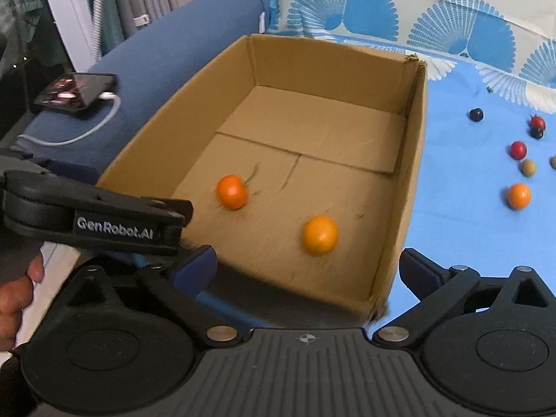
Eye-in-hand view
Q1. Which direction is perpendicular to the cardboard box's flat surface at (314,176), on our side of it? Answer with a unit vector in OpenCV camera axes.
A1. x=-0.12, y=-0.54, z=-0.83

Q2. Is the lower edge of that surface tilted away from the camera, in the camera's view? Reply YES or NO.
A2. NO

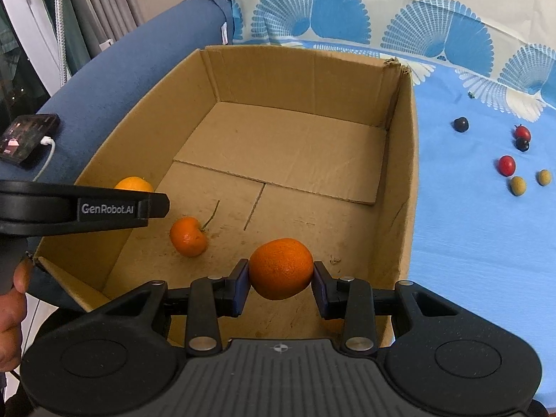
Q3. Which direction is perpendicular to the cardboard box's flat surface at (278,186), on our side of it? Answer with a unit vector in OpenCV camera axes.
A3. x=-0.11, y=-0.51, z=-0.85

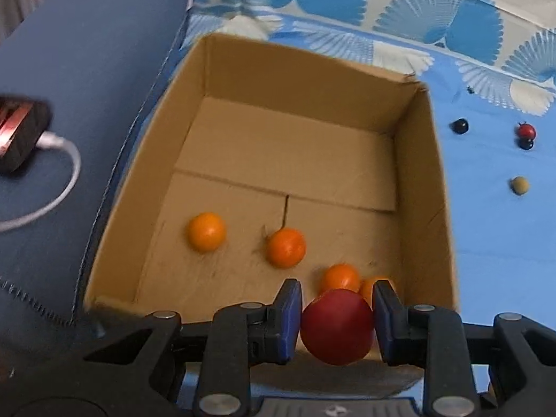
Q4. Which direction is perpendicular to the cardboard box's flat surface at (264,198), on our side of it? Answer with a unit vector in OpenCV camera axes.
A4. x=0.14, y=-0.53, z=-0.83

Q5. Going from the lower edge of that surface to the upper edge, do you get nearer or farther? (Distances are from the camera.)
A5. farther

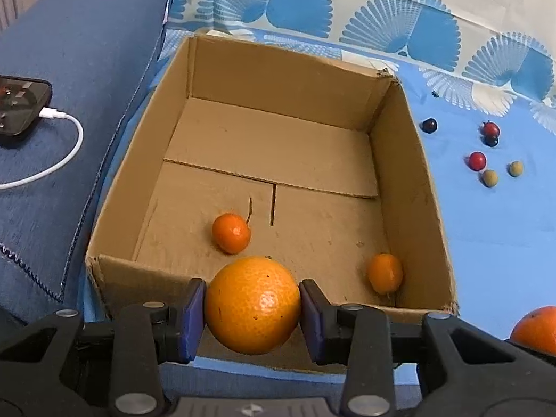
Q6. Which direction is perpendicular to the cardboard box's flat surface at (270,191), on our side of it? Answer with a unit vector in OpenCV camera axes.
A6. x=0.20, y=-0.61, z=-0.76

